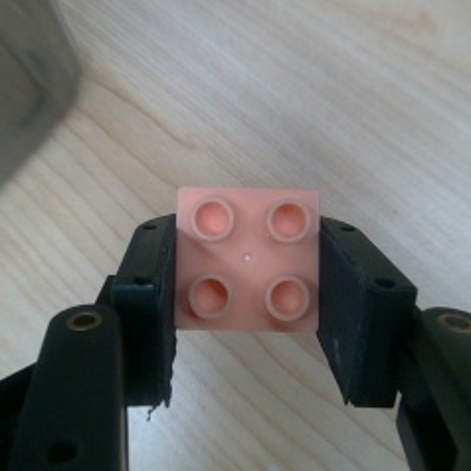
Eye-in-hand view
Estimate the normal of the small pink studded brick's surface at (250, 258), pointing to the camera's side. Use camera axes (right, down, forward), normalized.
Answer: [0.03, -0.01, -1.00]
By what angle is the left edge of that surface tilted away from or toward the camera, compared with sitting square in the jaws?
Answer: away from the camera by 3°
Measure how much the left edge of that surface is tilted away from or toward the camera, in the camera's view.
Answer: toward the camera by 4°
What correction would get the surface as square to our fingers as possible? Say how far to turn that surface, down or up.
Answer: turn it down by 19°
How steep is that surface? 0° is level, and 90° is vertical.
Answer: 6°
